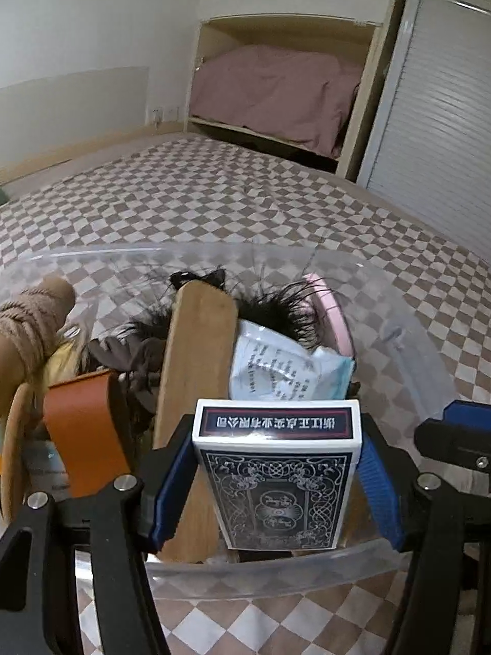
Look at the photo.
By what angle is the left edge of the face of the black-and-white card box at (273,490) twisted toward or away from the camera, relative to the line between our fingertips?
Away from the camera by 4 degrees
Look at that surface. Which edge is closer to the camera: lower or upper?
The upper edge
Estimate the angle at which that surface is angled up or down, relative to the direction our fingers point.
Down by 8 degrees
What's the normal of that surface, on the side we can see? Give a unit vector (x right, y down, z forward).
x=-0.14, y=0.35, z=-0.92
